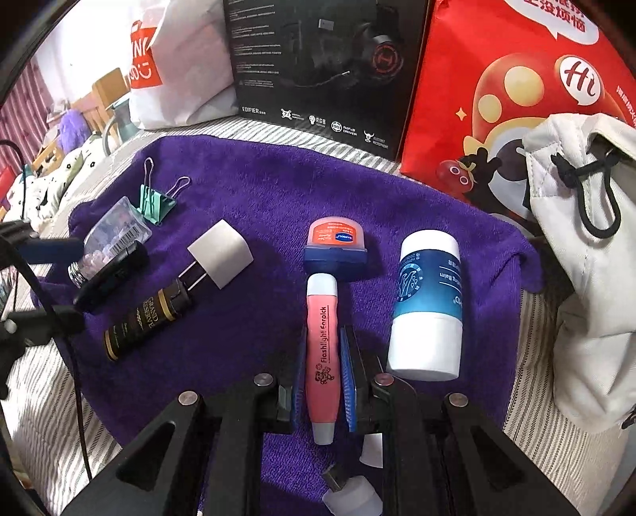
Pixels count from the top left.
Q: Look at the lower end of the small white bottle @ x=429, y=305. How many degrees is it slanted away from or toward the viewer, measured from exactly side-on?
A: toward by 26°
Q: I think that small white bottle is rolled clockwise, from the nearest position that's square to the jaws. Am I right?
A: yes
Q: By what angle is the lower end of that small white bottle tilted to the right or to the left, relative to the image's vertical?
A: left by 5°
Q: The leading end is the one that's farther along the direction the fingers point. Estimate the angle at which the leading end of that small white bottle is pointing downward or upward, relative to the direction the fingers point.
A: up by 47°
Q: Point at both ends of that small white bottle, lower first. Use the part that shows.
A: x=419, y=380 and x=432, y=230
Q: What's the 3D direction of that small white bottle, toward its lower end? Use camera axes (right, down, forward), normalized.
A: [-0.27, 0.83, -0.50]
